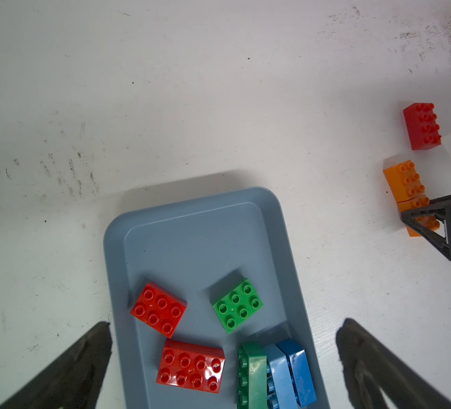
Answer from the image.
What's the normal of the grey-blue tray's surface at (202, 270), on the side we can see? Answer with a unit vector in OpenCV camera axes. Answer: x=0.16, y=-0.17, z=-0.97
